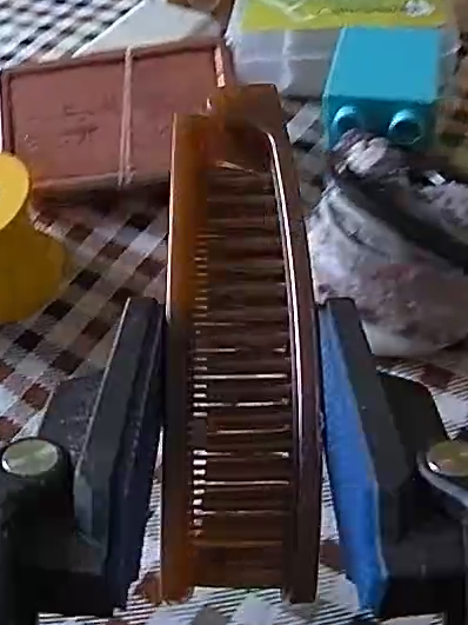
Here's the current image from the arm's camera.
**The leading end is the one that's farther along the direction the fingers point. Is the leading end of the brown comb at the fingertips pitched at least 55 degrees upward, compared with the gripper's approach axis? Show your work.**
Ends: upper (237, 86); lower (242, 602)
Axis, lower to upper (right, down, forward): x=-0.01, y=-0.92, z=0.38
Fingers: x=0.00, y=-0.49, z=0.87
Result: no

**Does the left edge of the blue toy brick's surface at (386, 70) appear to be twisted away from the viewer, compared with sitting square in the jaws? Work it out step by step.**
Normal (right, down, forward): x=-0.14, y=-0.59, z=-0.79
Line between the fingertips: x=1.00, y=0.00, z=0.00
Result: yes

